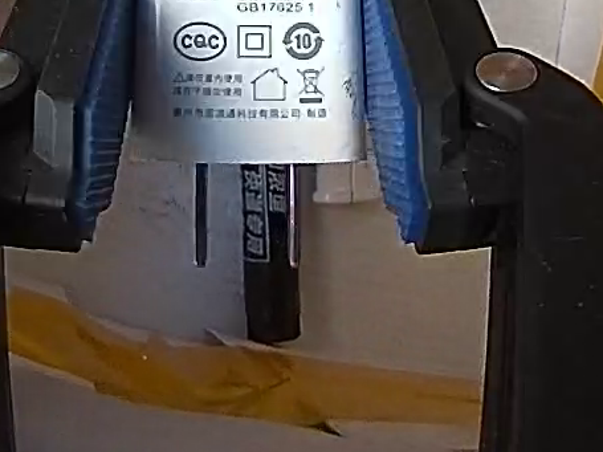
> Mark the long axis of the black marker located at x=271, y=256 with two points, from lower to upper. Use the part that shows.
x=273, y=345 and x=268, y=165
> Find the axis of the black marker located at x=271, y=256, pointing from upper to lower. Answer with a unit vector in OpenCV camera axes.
x=0.03, y=0.98, z=0.20
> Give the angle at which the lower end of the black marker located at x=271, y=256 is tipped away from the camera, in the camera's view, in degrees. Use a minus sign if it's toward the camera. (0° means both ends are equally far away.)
14
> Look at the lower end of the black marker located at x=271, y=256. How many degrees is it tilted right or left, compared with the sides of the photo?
2° right
